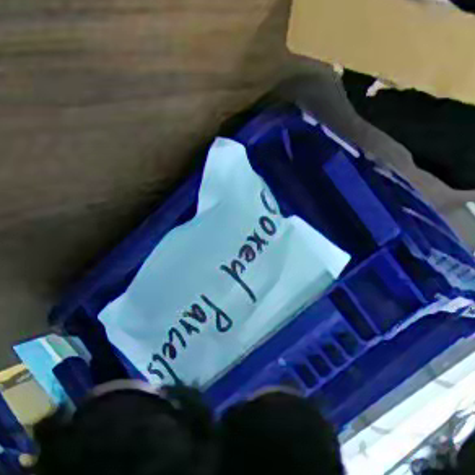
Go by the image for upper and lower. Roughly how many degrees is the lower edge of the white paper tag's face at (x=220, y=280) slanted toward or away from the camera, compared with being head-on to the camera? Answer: away from the camera by 7°
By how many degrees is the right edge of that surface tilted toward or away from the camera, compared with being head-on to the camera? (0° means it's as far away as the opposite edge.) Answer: toward the camera by 23°
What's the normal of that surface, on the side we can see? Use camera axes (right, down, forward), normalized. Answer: (-0.36, 0.06, -0.93)
